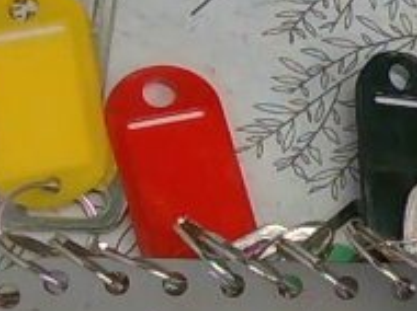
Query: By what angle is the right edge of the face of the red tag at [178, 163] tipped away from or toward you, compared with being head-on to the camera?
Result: toward me by 7 deg
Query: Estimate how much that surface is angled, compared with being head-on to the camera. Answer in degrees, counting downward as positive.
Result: -18
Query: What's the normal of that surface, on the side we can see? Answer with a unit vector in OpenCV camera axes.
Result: x=-0.08, y=-0.31, z=-0.95
